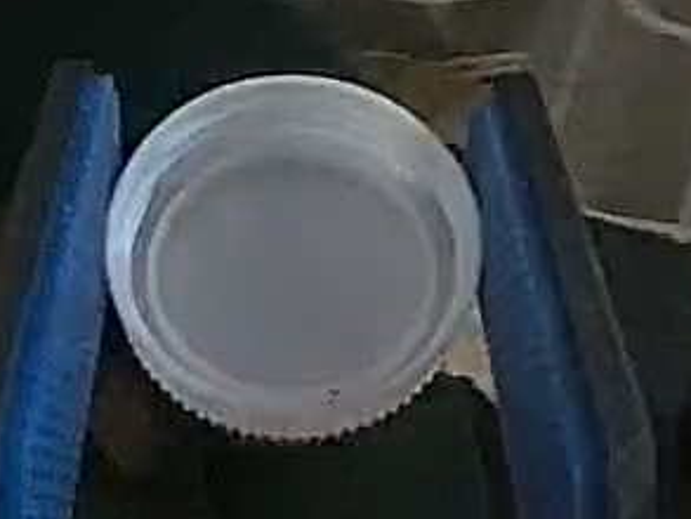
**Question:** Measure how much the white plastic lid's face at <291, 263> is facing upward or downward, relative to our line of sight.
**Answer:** 22° upward.

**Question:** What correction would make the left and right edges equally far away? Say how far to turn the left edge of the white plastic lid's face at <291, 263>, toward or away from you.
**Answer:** Turn it 5° away from me.

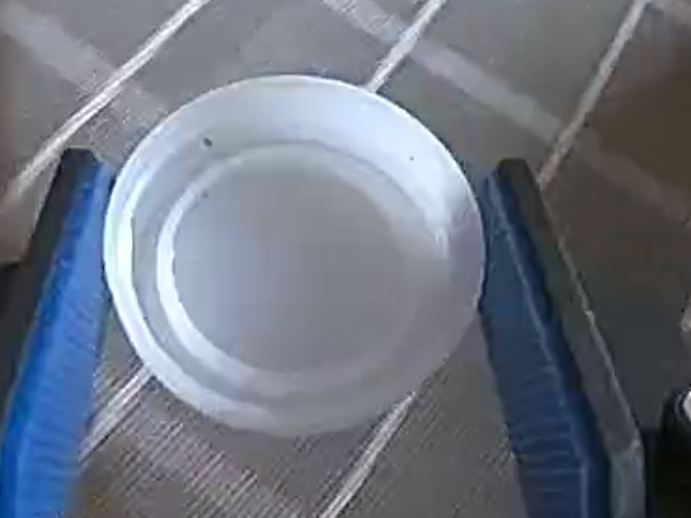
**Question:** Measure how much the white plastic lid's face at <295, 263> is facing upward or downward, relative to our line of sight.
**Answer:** 14° upward.

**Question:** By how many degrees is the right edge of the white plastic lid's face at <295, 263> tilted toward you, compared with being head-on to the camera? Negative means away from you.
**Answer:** -2

